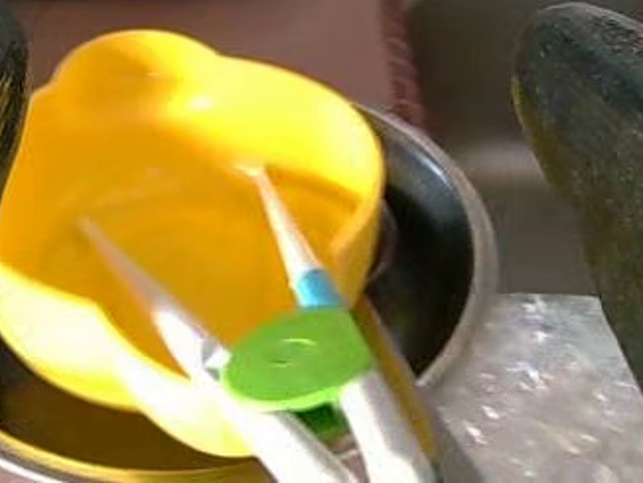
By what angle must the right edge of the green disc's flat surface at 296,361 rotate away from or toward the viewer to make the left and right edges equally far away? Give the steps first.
Normal (right, down, forward): x=-0.09, y=-0.78, z=-0.62
Result: turn it 8° away from the viewer
